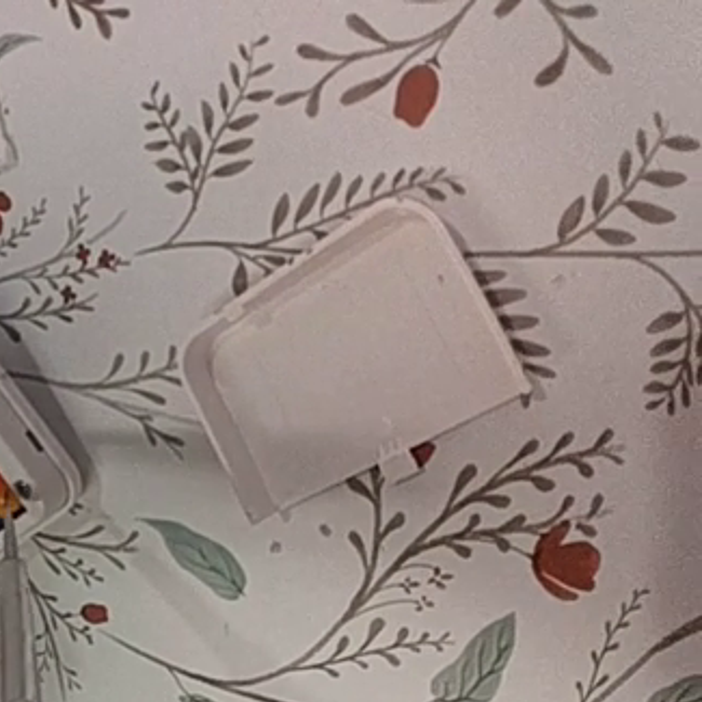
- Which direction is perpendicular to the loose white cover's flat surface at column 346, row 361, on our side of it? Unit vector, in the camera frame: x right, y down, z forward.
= [-0.27, 0.08, -0.96]
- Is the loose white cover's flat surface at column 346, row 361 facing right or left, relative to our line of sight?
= Left.
